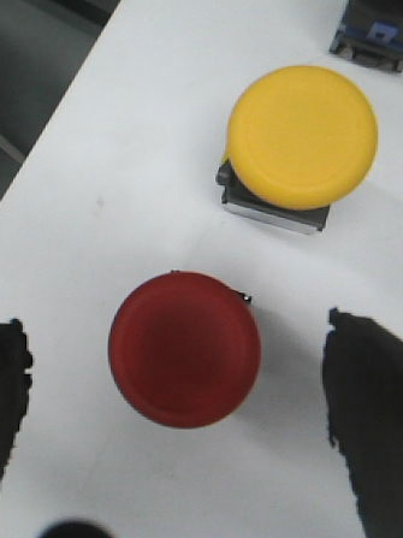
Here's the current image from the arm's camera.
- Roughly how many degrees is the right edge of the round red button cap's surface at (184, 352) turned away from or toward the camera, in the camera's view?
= 5 degrees toward the camera
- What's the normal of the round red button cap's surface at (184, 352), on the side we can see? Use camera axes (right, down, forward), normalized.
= x=-0.05, y=-0.07, z=-1.00
